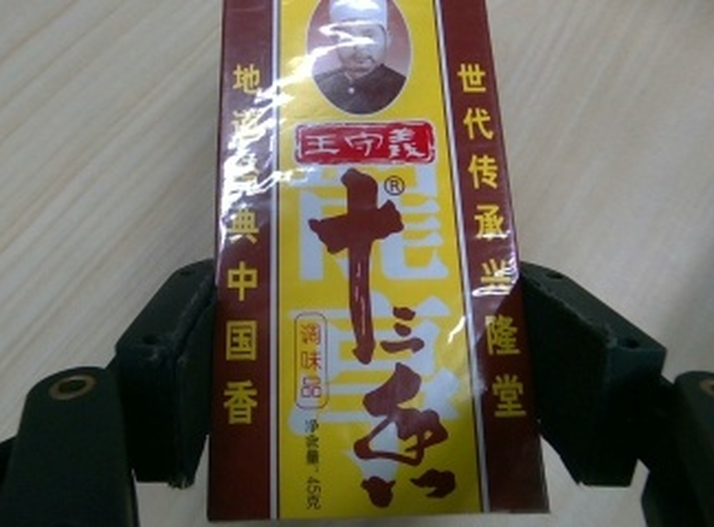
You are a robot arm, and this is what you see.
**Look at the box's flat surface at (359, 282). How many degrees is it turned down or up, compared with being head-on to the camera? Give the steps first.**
Normal (right, down, forward): x=0.07, y=-0.25, z=-0.97
Result: up by 12°

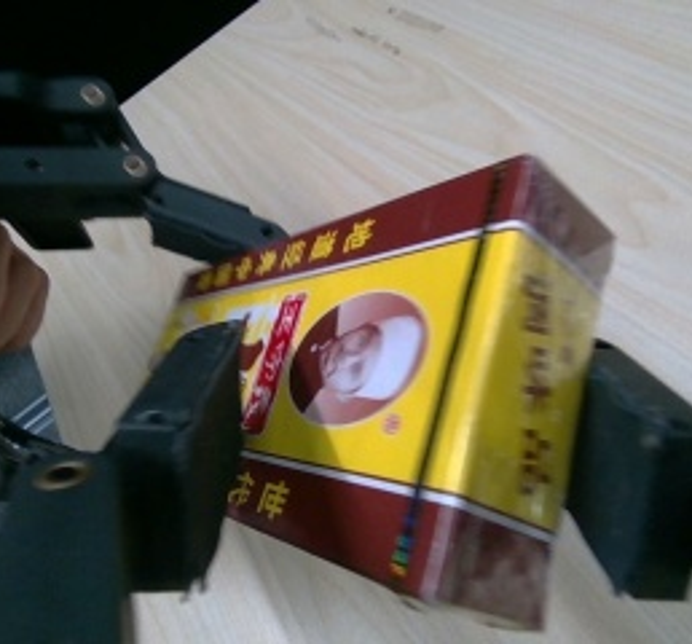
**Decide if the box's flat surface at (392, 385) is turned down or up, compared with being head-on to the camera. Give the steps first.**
Normal (right, down, forward): x=-0.68, y=-0.34, z=-0.65
Result: up

